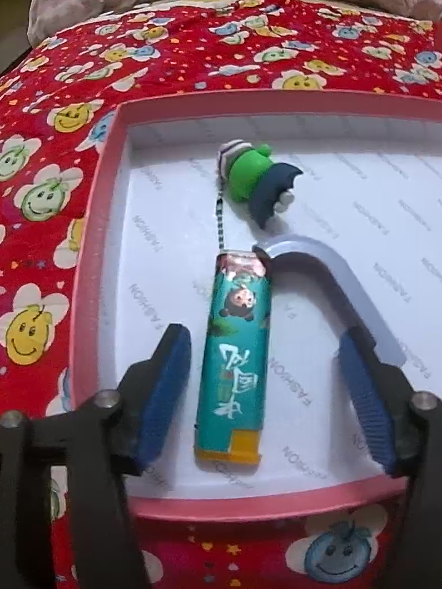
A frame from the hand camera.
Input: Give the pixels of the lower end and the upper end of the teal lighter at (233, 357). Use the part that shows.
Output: (227, 463) and (241, 251)
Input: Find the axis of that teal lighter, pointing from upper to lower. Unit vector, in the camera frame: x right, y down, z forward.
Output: x=-0.09, y=0.94, z=-0.33
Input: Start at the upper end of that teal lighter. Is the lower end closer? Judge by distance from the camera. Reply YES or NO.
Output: YES
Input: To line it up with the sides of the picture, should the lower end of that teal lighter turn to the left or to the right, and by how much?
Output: turn it right by 4°
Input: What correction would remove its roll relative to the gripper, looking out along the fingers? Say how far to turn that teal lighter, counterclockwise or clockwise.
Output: turn it CCW by 3°
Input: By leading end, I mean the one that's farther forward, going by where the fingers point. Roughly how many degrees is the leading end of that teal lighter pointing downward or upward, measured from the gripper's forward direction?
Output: up by 47°
